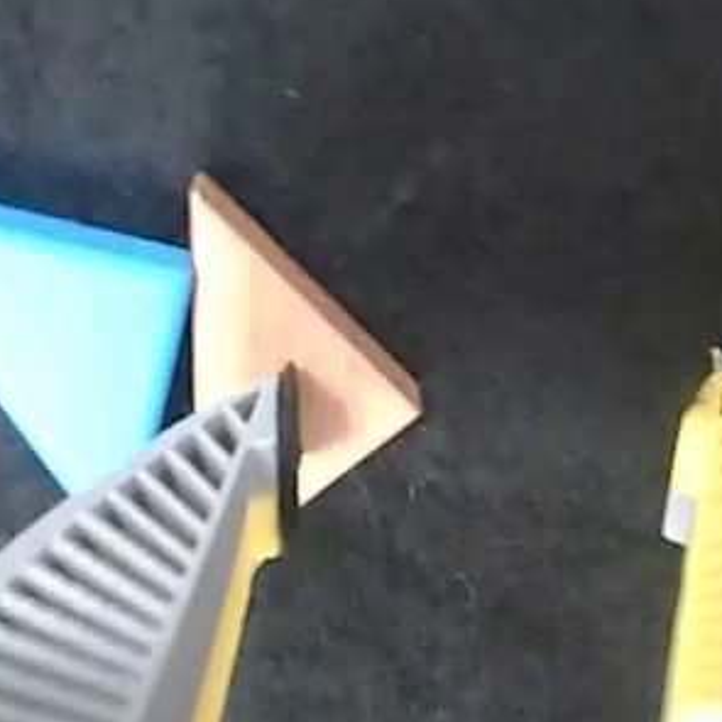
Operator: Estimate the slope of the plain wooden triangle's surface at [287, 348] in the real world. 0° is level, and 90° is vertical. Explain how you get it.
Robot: Normal (right, down, forward): x=0.05, y=0.47, z=-0.88
Up: x=0.02, y=0.48, z=-0.88
Result: 2°
